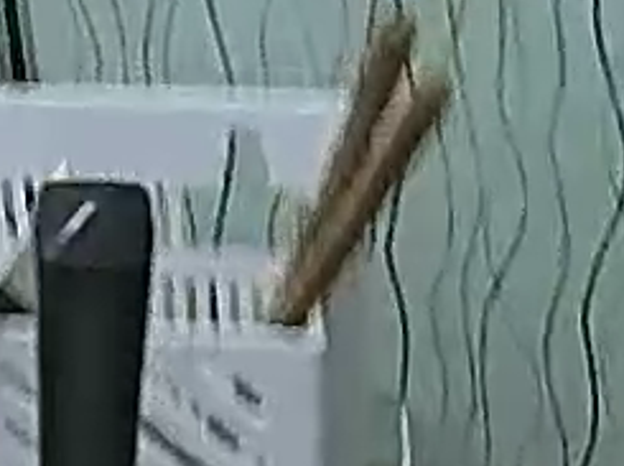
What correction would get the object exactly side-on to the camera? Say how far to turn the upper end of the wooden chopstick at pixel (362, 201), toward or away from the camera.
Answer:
Turn it 51 degrees away from the camera.
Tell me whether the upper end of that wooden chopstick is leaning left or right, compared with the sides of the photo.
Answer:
Right.
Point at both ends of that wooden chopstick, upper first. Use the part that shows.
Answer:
(440, 74) and (282, 327)
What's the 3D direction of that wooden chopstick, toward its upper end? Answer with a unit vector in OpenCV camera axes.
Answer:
x=0.31, y=-0.52, z=-0.80
